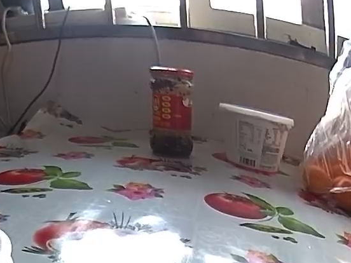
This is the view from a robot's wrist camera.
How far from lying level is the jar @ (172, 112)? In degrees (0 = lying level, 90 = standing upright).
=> 89 deg.
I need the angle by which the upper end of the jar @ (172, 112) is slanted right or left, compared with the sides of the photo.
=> 1 deg left.
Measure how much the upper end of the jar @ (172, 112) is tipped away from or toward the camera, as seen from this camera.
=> 6 deg toward.
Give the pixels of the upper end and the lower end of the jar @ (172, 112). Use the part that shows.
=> (171, 67) and (172, 156)
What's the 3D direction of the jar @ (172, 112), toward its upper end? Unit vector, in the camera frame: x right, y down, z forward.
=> (0.06, -0.99, -0.16)
